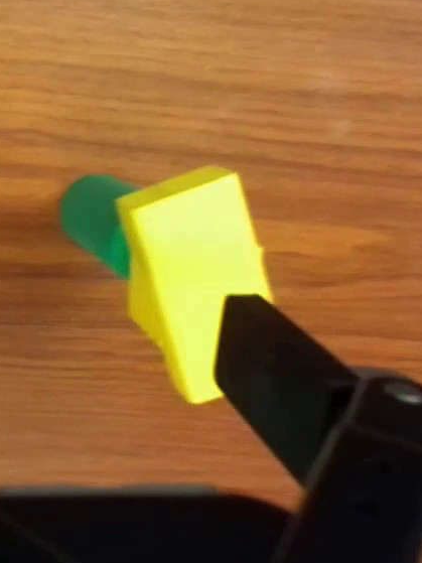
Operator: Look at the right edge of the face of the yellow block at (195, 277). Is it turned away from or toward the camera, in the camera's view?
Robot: Away.
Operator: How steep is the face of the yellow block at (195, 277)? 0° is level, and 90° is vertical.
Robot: 5°.
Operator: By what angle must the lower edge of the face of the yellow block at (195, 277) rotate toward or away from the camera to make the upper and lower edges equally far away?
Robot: Turn it toward the camera by 13°.
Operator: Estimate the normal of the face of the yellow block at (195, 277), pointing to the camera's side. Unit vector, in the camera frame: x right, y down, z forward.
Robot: (0.39, 0.21, -0.90)
